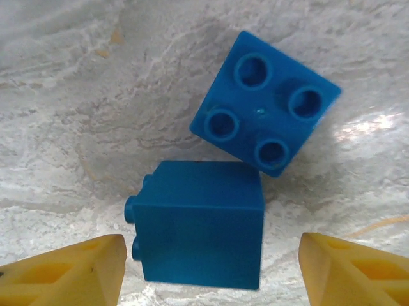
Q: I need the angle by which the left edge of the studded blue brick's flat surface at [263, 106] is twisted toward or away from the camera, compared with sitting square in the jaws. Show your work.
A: Normal (right, down, forward): x=-0.15, y=0.34, z=-0.93
Line between the fingertips: x=1.00, y=0.00, z=-0.03
Result: 7° away from the camera
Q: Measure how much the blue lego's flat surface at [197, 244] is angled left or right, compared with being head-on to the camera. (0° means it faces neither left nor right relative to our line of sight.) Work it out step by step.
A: Normal (right, down, forward): x=-0.12, y=0.36, z=-0.93
Result: 11° left
